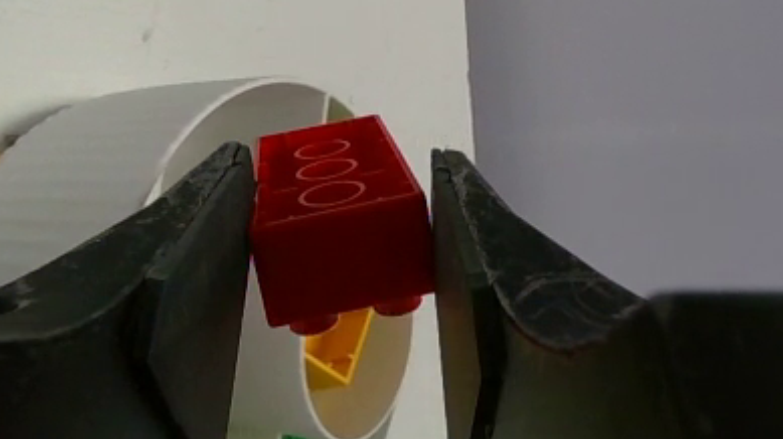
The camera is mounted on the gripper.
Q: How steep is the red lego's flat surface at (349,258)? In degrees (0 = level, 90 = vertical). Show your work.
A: Normal (right, down, forward): [0.11, 0.35, -0.93]
Up: [0.87, 0.02, -0.49]
Result: 56°.
